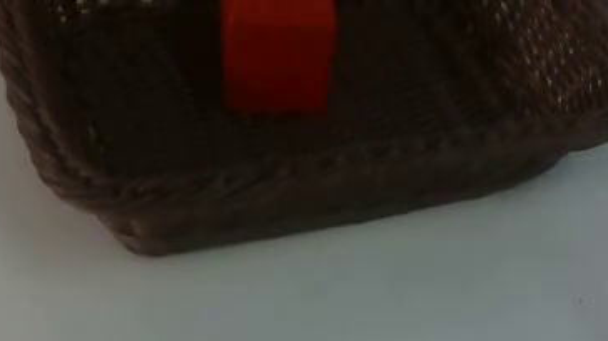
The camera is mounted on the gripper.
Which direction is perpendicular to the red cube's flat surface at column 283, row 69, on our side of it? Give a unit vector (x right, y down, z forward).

x=0.08, y=0.72, z=-0.69

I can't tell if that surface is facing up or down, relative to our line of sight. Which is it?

Down.

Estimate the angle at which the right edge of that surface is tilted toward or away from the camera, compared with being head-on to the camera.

Away from the camera by 5°.

